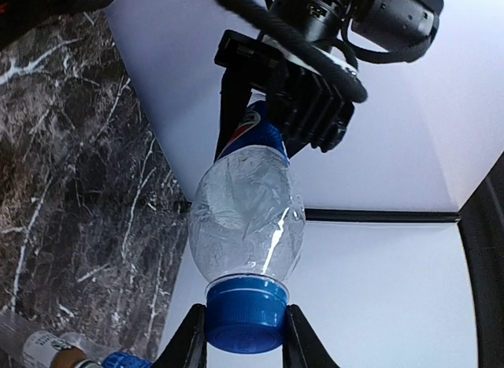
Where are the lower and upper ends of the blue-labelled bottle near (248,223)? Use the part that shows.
(238,353) and (257,94)
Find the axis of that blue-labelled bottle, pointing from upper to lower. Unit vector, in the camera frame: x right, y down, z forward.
x=-0.05, y=0.73, z=-0.68
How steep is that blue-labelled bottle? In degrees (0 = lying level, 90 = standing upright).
5°
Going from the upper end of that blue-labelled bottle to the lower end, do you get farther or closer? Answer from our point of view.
closer
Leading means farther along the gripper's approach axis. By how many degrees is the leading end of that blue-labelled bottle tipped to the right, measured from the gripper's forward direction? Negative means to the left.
4
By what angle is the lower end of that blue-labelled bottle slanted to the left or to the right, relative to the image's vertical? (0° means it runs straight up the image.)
4° left
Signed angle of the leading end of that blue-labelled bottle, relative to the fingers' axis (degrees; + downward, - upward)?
-20
